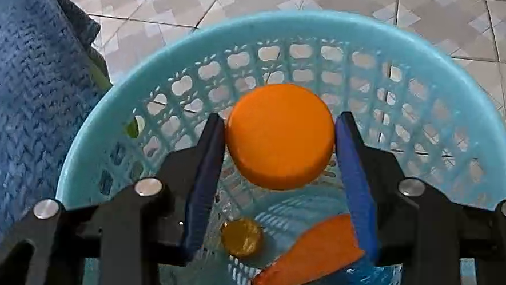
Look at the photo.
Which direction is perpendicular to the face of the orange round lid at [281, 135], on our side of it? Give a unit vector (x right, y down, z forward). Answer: [-0.07, -0.43, -0.90]
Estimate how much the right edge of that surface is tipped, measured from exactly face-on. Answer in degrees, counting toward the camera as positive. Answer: 0
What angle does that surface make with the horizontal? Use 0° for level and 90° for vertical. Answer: 10°.
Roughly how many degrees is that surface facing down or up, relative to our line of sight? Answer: Up by 27°.
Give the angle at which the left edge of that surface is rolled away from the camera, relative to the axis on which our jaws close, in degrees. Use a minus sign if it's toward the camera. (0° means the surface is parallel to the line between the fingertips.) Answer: 1
